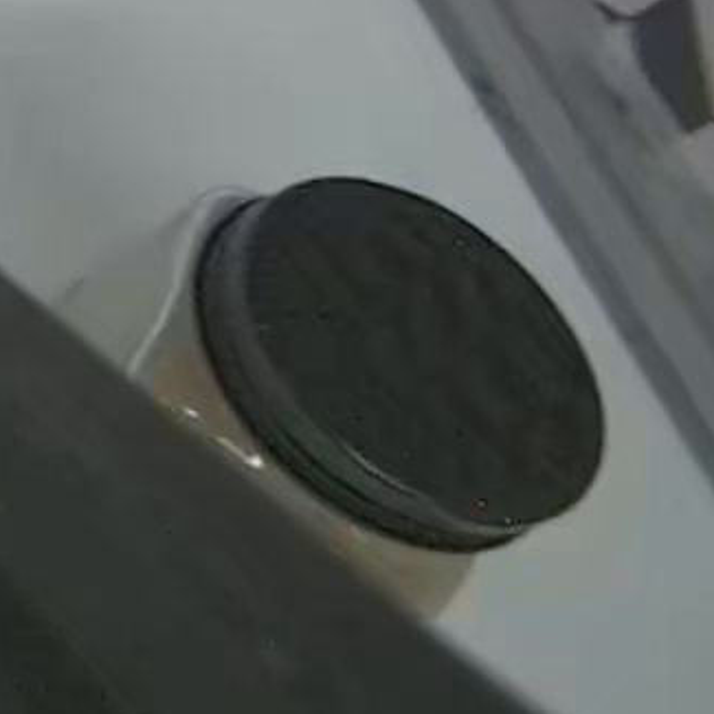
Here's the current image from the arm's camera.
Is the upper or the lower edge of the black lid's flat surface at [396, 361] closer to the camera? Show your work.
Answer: Normal (right, down, forward): (0.42, -0.38, -0.83)
Result: the lower edge
